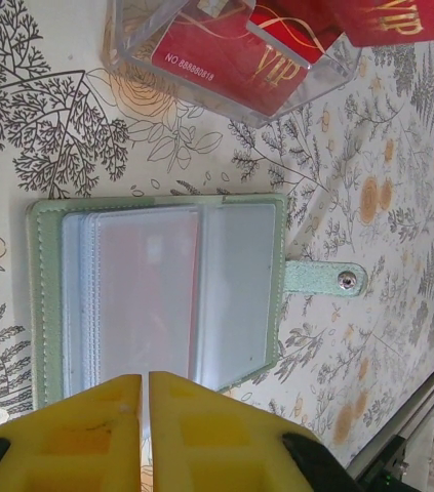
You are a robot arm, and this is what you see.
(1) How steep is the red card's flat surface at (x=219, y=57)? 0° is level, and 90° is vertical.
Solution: 44 degrees
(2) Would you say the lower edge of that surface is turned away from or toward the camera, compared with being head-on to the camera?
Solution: away
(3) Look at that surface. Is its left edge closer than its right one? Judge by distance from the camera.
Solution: yes
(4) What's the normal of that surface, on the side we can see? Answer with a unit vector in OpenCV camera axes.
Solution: x=0.47, y=0.78, z=-0.42
